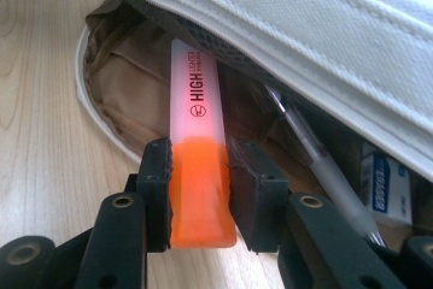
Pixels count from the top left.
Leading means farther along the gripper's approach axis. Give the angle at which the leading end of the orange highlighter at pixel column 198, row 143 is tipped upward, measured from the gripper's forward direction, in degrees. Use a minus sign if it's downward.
38
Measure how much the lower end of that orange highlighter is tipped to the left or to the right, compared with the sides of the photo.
right by 2 deg
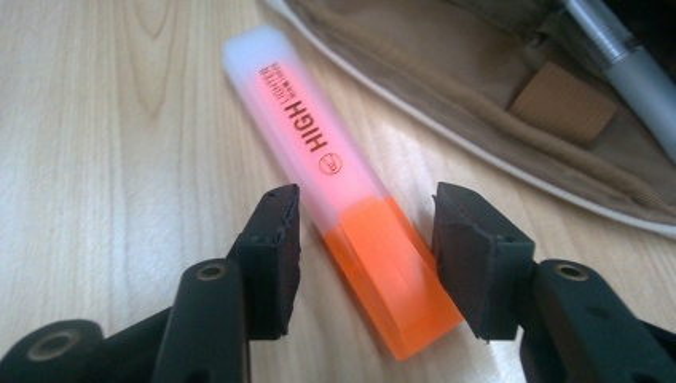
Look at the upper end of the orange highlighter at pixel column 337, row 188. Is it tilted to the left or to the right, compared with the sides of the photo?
left
